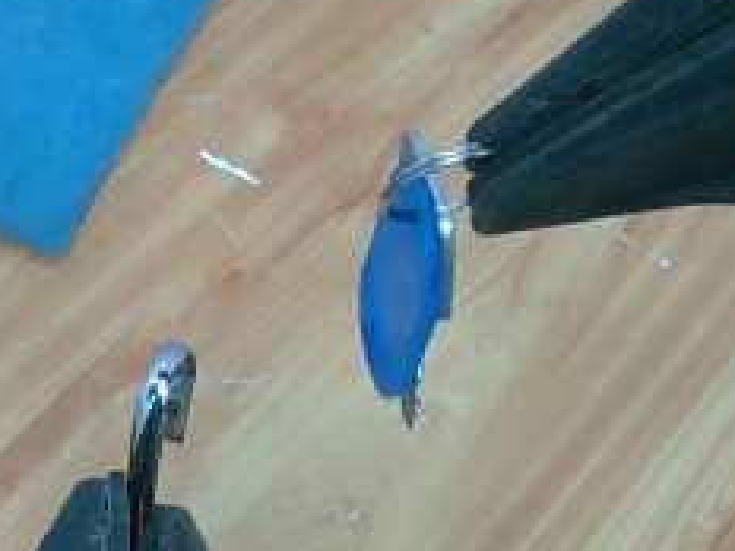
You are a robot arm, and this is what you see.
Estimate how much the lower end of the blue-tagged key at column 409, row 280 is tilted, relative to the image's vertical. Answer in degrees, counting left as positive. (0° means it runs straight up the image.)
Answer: 8
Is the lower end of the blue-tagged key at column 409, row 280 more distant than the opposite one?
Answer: yes
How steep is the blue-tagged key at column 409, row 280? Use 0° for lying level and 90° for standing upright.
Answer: 40 deg
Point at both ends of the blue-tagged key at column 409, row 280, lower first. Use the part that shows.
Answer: column 388, row 422 and column 429, row 136
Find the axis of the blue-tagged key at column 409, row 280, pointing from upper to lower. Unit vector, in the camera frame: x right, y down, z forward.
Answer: (-0.12, 0.97, 0.21)
